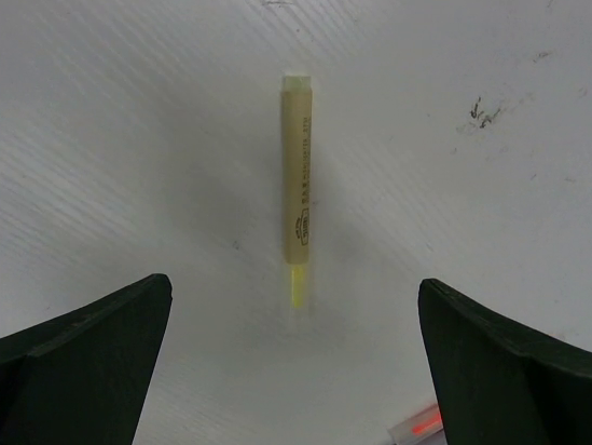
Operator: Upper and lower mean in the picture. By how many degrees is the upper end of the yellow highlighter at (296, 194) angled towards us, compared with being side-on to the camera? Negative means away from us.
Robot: 20
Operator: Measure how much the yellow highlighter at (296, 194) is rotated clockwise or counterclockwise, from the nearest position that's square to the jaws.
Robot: 0 degrees
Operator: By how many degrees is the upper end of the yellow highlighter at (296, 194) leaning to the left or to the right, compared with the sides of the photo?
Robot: 1 degree left
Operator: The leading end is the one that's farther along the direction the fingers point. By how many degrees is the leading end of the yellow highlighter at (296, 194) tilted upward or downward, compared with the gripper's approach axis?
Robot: 64 degrees up
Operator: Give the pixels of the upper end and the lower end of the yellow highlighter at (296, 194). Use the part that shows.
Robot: (294, 75) and (297, 308)
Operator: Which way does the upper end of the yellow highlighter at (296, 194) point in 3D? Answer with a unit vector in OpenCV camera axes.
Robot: [-0.01, -0.92, -0.38]
